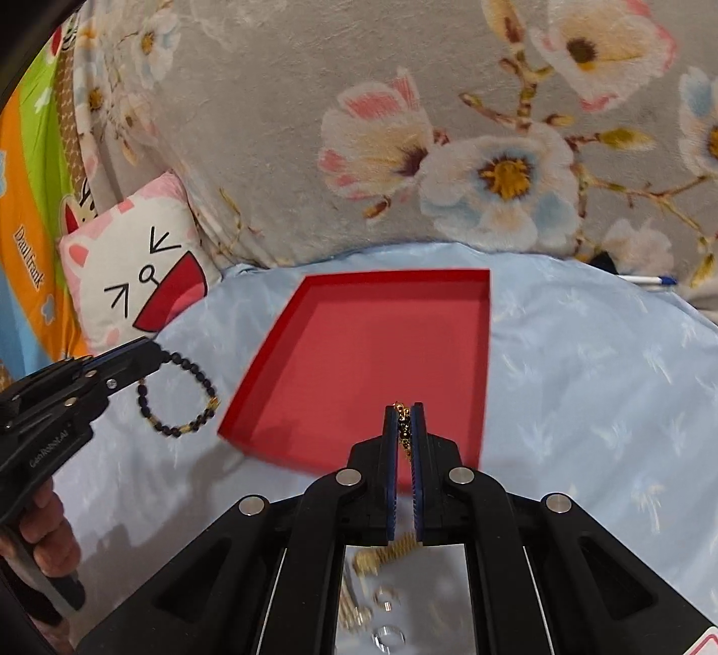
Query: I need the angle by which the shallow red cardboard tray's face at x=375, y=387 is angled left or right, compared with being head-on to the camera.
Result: left by 18 deg
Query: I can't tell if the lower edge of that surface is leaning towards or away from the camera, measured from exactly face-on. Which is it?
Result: towards
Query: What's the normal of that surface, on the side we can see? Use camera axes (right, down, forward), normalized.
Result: (-0.29, -0.68, -0.68)
